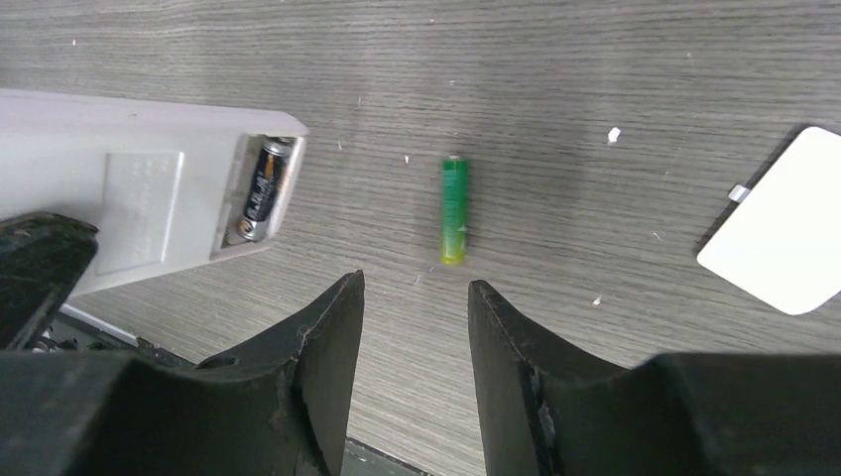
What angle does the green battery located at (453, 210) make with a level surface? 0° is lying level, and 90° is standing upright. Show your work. Ends: upper (454, 156); lower (453, 264)
Axis, lower to upper (right, down, forward): (-0.01, -0.94, -0.34)
Up: (-0.46, 0.30, -0.84)
Result: 0 deg
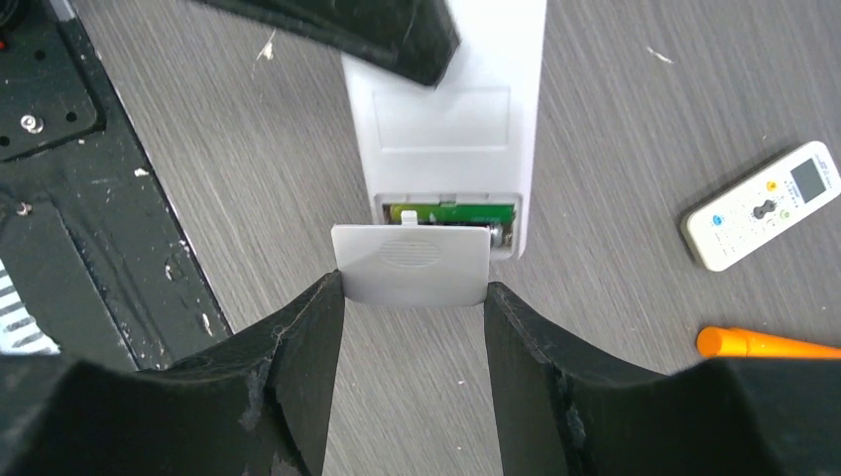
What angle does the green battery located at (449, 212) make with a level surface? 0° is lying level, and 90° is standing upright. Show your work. Ends: right (514, 216); left (385, 209)
Axis, left to right (right, down, forward): (1.00, 0.06, -0.01)
Up: (0.14, 0.02, -0.99)
Result: 9 deg
